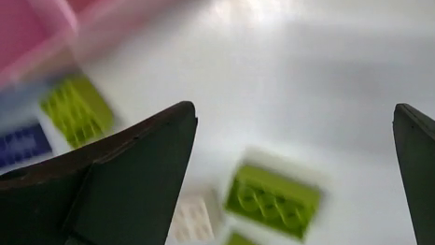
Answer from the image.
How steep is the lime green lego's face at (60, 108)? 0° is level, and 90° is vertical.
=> 2°
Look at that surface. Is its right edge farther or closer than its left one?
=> closer
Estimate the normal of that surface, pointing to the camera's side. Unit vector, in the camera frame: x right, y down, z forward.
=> (-0.29, 0.31, -0.90)
